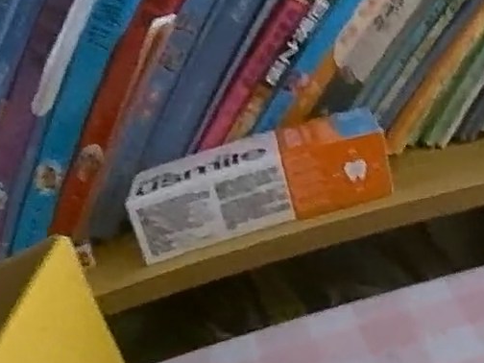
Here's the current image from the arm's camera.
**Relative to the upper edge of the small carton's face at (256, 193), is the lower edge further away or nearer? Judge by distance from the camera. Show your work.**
Normal (right, down, forward): x=0.01, y=0.27, z=-0.96
Result: further away

